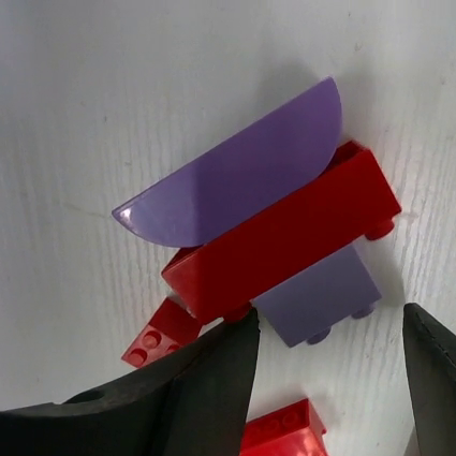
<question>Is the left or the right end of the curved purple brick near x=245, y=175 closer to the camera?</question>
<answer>Right.</answer>
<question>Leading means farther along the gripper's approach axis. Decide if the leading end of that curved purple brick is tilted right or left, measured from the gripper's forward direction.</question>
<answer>Right.</answer>
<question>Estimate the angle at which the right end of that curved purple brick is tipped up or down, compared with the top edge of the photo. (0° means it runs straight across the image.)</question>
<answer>Up by 34°.</answer>
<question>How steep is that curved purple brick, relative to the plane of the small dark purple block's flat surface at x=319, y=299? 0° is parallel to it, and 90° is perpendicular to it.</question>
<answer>6°.</answer>
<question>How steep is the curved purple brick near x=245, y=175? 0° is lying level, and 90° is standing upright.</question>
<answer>0°.</answer>
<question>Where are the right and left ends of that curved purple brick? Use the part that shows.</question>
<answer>x=348, y=106 and x=139, y=248</answer>
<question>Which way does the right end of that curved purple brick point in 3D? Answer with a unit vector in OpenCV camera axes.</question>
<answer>[0.79, -0.55, -0.28]</answer>
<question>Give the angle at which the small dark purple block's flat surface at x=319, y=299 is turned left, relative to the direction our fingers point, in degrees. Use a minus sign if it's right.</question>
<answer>-6</answer>
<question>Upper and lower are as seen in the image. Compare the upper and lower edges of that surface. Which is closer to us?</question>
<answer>Upper.</answer>
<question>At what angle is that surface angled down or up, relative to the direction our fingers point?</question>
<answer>Up by 20°.</answer>
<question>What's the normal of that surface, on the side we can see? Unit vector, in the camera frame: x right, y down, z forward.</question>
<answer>[-0.14, 0.43, -0.89]</answer>
